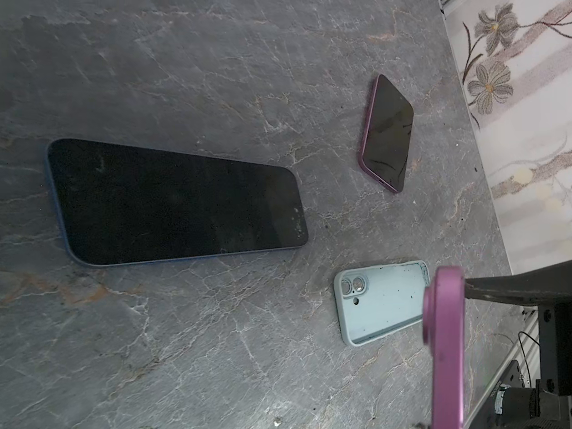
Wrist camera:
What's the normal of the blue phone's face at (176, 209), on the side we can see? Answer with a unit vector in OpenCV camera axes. [0.49, -0.27, -0.83]
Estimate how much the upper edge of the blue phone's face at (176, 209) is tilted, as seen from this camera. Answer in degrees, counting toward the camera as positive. -17
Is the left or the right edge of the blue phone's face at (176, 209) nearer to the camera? the left edge
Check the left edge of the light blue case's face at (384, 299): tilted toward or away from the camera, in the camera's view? toward the camera
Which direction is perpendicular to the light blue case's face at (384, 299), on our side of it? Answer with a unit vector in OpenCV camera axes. [0.48, -0.29, -0.83]
